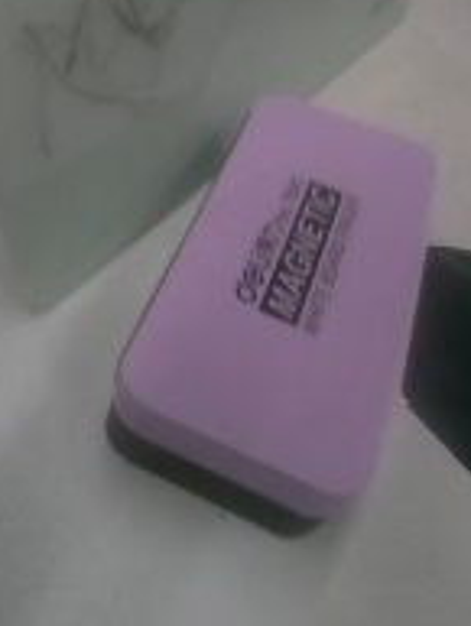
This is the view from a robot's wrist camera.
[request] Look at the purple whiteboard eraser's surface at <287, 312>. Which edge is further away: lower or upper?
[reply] The upper edge
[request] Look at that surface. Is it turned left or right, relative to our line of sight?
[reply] Right
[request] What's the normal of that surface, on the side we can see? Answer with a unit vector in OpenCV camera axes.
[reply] (0.29, -0.55, -0.78)
